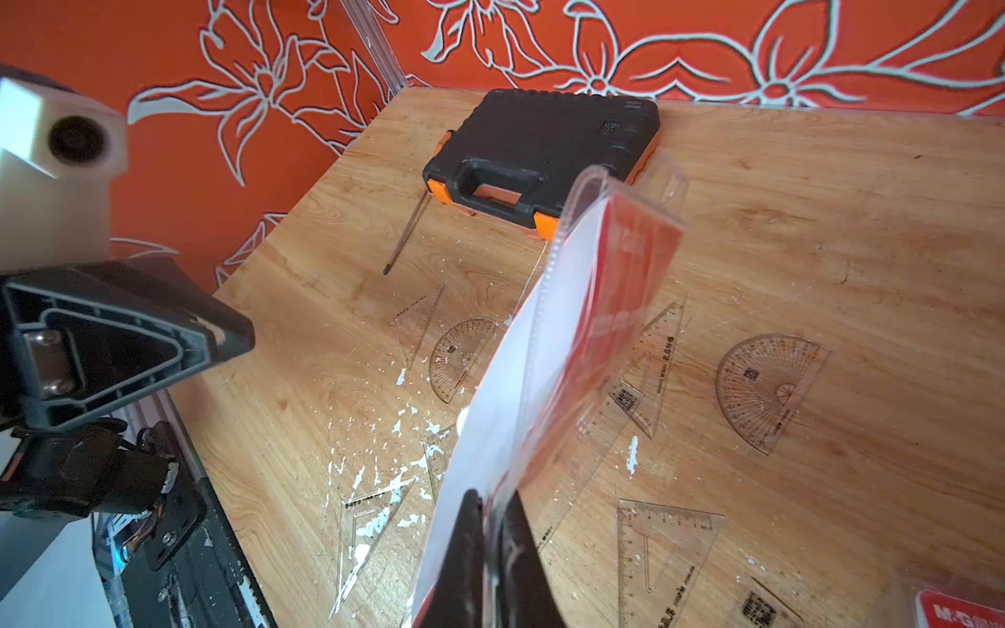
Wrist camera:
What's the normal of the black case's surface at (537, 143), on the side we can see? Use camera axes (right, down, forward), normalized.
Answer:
x=-0.31, y=-0.48, z=-0.82
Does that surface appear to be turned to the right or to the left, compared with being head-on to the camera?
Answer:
To the left.
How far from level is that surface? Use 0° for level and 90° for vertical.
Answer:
1°.
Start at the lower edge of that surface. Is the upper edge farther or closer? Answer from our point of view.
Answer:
Farther.
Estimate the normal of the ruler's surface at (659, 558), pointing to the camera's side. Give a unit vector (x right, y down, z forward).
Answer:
x=-0.32, y=-0.50, z=-0.80
